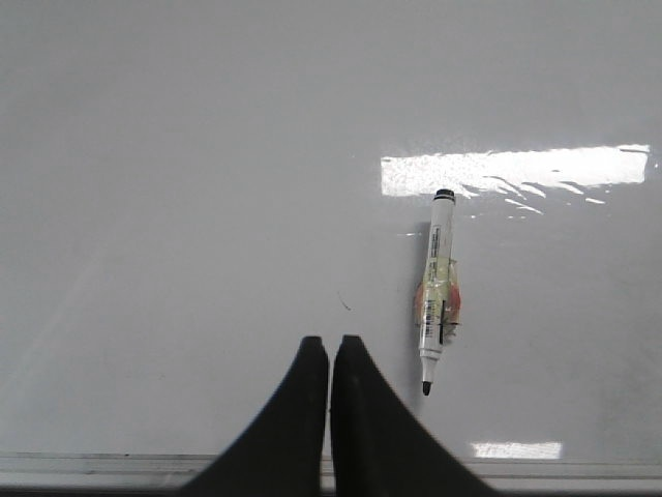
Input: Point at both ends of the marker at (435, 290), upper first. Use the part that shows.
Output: (445, 189) and (425, 394)
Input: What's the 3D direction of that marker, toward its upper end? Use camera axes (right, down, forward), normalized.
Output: x=0.17, y=-0.93, z=0.33
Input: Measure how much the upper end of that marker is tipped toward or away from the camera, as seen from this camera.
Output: 17 degrees away
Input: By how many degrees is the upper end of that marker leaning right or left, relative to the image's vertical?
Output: 6 degrees right
